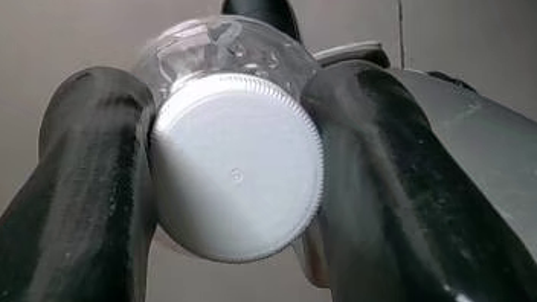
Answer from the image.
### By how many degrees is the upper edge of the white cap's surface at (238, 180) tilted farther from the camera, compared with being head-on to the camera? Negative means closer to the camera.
-16

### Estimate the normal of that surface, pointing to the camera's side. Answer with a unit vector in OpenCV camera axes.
[0.02, 0.23, -0.97]

